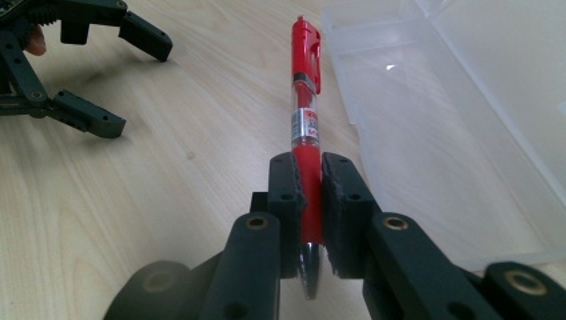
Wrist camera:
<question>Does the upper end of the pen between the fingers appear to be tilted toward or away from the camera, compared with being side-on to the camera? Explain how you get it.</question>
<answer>Ends: upper (302,16); lower (315,298)
Axis, lower to upper (right, down, forward): x=0.00, y=-0.90, z=0.43
Result: Away.</answer>
